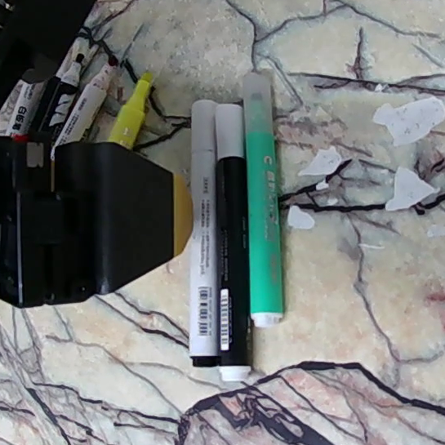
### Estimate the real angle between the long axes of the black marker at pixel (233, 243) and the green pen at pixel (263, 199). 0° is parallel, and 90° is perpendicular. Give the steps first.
Ends: lower (237, 381); upper (228, 104)
Axis, upper to lower (right, down, forward): (0.03, 0.96, -0.28)
Other ends: upper (256, 72); lower (268, 326)
Other axis, lower to upper: (-0.02, -0.96, 0.29)
Result: 1°

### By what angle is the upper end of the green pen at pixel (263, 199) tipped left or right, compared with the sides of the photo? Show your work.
Ends: upper (256, 72); lower (268, 326)
Result: 3° left

